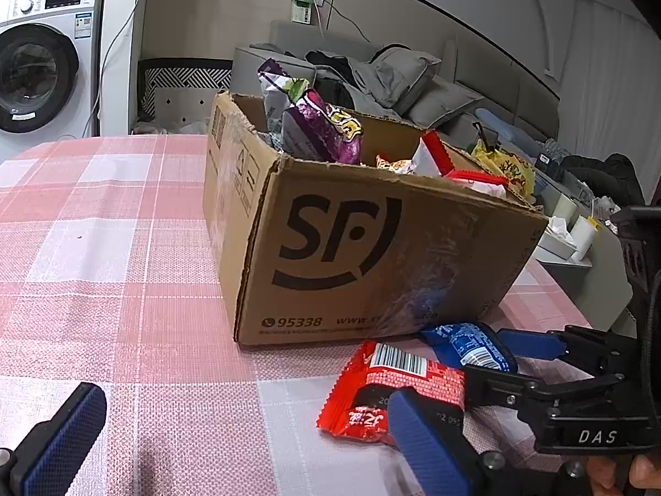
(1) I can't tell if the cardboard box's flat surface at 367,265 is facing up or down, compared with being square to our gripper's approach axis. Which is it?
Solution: down
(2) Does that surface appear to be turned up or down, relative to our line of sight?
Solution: down
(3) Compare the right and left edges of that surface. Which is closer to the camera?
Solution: left
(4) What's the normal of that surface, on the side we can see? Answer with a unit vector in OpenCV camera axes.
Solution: (0.33, 0.60, -0.73)
